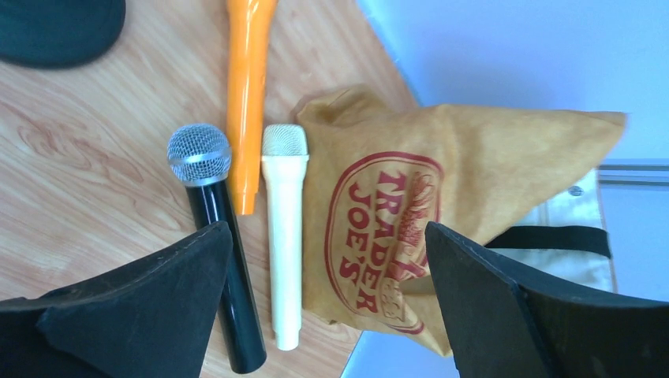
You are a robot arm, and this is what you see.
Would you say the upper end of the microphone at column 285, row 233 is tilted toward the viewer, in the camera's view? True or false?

True.

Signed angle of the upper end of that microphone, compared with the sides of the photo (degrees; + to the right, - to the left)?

-1

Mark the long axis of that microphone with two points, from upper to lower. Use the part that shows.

column 283, row 124 and column 286, row 350

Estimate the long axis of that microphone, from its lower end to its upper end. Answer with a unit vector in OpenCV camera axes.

(0.02, -0.98, -0.20)

